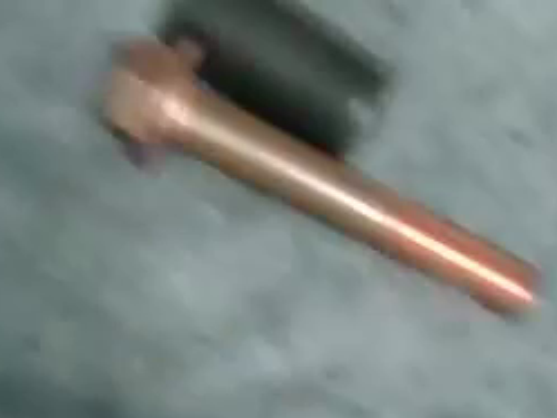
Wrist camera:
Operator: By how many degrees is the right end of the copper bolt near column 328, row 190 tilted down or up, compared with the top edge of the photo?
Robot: down by 28 deg
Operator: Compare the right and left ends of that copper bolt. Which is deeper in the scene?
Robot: right
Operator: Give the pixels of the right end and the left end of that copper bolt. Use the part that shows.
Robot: column 536, row 301 and column 109, row 72
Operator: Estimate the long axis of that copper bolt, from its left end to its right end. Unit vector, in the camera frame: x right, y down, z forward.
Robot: x=0.89, y=0.44, z=0.12
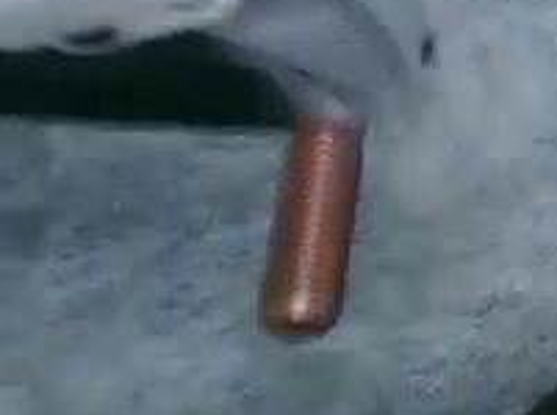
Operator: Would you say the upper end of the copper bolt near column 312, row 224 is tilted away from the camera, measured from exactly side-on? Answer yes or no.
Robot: yes
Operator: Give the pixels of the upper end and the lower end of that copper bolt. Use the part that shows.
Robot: column 329, row 115 and column 294, row 336
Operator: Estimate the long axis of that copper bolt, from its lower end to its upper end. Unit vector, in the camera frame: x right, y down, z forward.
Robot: x=0.12, y=-0.97, z=0.23
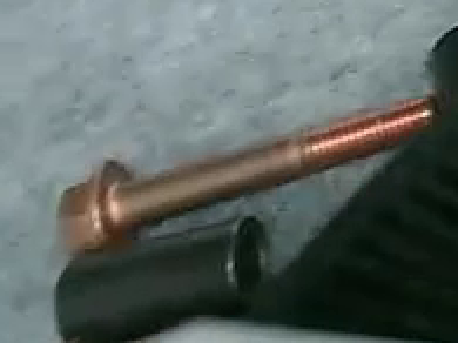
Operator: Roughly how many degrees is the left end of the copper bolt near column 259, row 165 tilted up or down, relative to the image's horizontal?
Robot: down by 15 deg
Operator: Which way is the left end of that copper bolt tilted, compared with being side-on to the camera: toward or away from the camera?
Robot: away
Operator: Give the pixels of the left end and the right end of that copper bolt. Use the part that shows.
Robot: column 57, row 220 and column 436, row 116
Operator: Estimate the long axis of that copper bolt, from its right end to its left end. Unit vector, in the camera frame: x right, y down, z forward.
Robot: x=-0.94, y=0.21, z=0.27
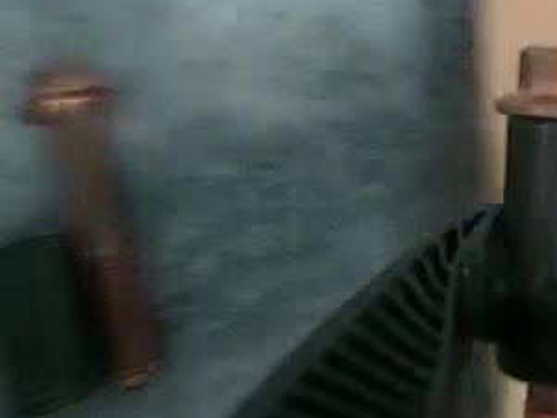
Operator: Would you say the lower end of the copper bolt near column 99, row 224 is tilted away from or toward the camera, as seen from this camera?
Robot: toward
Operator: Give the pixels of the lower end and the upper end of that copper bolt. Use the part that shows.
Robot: column 139, row 385 and column 61, row 65
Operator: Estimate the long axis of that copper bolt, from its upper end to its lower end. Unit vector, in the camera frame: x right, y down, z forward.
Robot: x=0.29, y=0.91, z=-0.29
